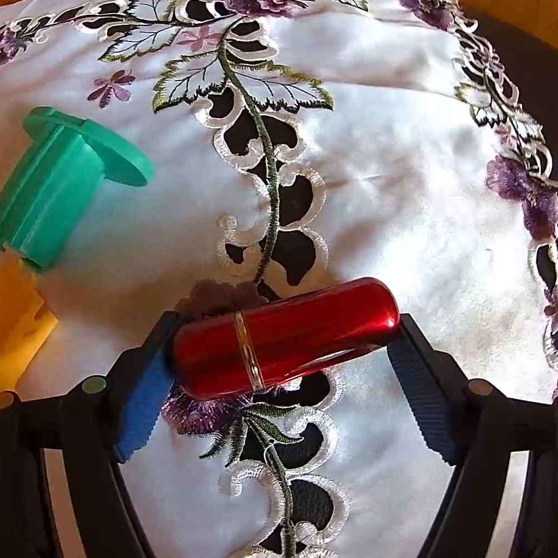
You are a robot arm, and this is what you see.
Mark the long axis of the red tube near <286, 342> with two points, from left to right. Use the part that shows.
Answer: <174, 370> and <396, 306>
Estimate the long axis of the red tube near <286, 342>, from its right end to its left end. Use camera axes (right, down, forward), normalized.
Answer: (-0.96, 0.26, -0.10)
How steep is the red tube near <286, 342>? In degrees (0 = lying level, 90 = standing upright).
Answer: 4°
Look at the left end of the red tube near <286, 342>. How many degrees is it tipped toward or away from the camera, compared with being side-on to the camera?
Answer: toward the camera by 4°
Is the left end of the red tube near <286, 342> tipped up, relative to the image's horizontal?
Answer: no
